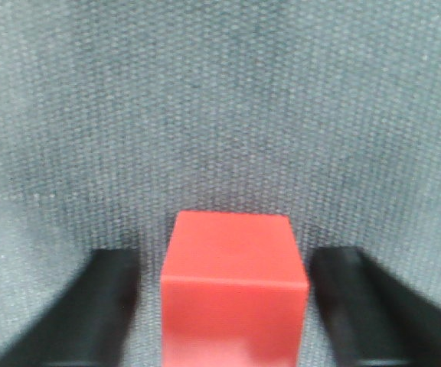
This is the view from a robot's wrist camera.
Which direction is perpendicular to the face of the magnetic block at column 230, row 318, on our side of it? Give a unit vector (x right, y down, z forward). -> [-0.02, 0.35, -0.94]
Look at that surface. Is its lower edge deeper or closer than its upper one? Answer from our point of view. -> deeper
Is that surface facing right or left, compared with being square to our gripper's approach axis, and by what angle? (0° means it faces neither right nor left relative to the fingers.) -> left by 1°
